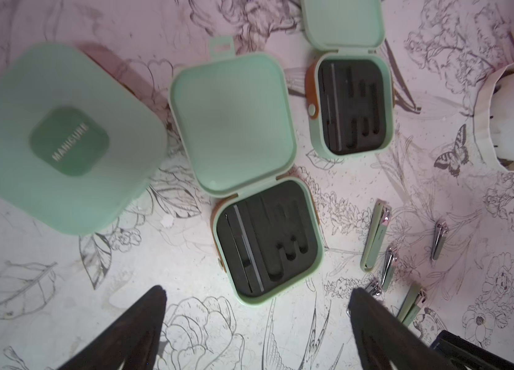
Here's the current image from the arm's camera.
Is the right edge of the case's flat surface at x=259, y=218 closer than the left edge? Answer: No.
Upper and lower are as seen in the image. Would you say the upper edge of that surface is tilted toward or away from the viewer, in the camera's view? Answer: Toward.
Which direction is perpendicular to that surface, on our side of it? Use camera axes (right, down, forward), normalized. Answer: (0.33, 0.09, -0.94)
